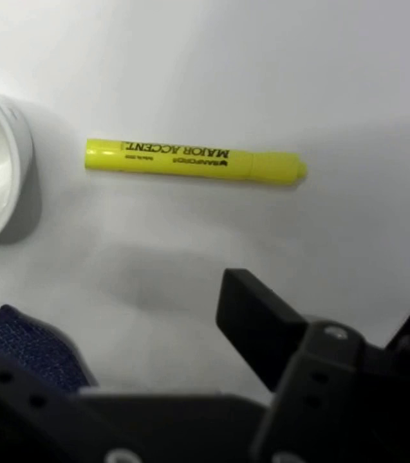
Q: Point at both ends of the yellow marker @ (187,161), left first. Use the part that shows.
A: (85,153) and (306,171)
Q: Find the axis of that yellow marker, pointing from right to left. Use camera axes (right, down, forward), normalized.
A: x=-0.97, y=-0.12, z=-0.22
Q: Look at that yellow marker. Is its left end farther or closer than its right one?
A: closer
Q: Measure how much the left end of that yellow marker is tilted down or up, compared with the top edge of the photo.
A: 5 deg up
